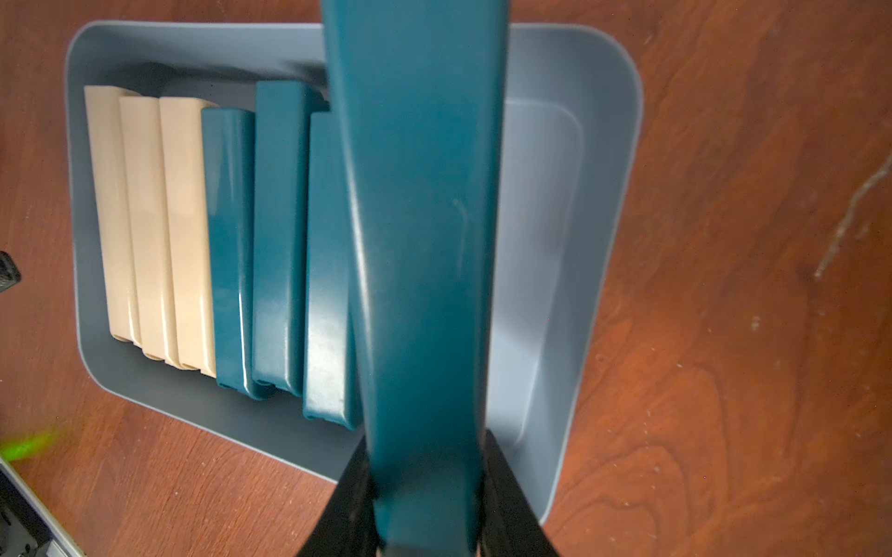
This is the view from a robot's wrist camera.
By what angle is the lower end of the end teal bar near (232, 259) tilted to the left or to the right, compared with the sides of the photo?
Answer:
right by 1°
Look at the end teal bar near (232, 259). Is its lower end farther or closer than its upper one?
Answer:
farther
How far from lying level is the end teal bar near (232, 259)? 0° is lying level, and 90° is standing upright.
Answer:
1°
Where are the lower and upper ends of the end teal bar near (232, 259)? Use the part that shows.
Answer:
(234, 405) and (230, 107)
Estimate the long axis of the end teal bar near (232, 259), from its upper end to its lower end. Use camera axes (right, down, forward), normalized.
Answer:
[-0.11, 0.98, 0.18]
